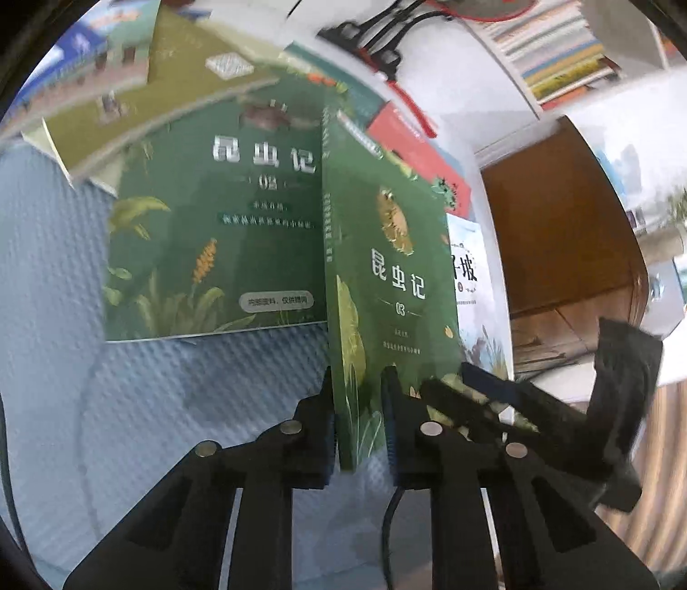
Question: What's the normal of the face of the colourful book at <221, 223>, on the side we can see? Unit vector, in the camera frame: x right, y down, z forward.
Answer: (0.53, -0.25, -0.81)

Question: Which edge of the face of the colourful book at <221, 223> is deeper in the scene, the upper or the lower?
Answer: the upper edge

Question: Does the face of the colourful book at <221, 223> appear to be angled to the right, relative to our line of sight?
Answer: yes

